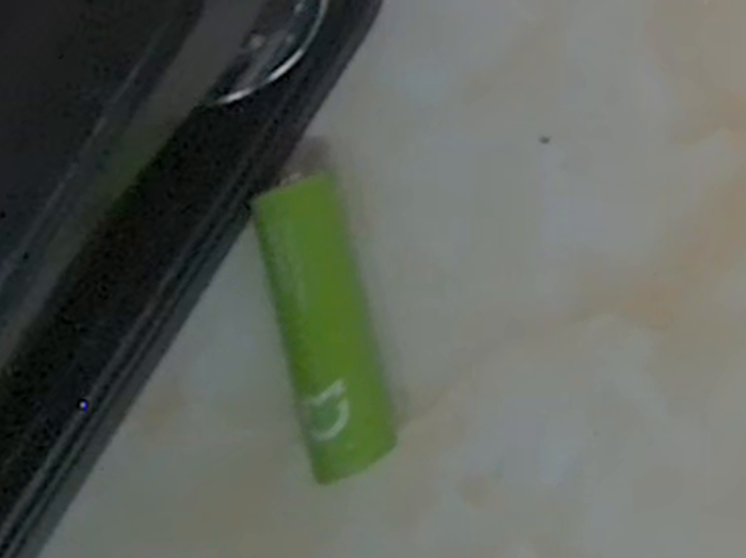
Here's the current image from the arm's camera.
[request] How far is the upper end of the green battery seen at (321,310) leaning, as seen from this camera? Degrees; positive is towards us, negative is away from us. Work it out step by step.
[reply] Ends: upper (287,153); lower (357,472)
Axis, lower to upper (right, down, forward): x=-0.31, y=-0.95, z=-0.03
Result: 2
